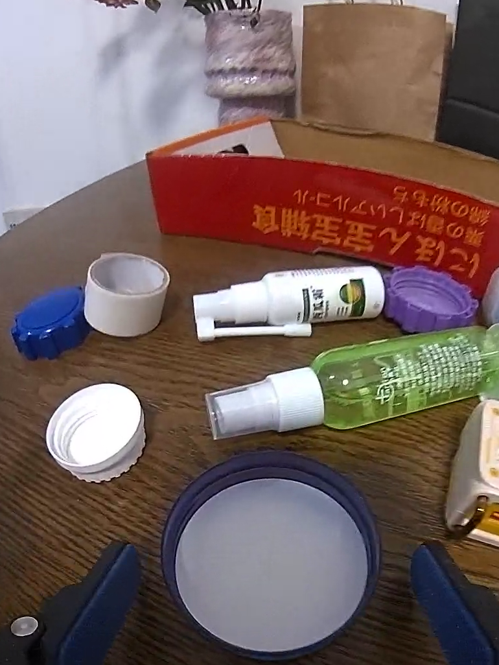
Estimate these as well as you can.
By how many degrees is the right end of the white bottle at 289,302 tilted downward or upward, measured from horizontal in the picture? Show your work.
Ends: right 384,288; left 195,322
Result: 10 deg up.
